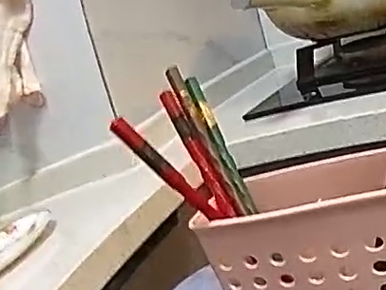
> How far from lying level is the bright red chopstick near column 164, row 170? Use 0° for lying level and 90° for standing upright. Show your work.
Ends: left column 113, row 120; right column 217, row 219
Axis, right to left (right, down, forward): [-0.67, -0.66, -0.32]
Up: [-0.37, -0.91, -0.18]
Result: 66 degrees.
